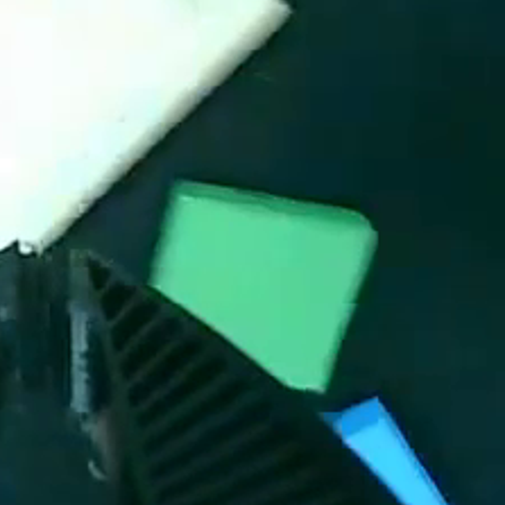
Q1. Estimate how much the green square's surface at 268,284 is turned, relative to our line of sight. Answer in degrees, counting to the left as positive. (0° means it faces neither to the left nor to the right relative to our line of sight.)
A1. -7

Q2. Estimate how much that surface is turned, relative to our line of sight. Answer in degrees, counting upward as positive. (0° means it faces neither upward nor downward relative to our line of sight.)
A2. -31

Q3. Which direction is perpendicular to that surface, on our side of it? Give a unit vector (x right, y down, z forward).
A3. (0.10, 0.48, -0.87)

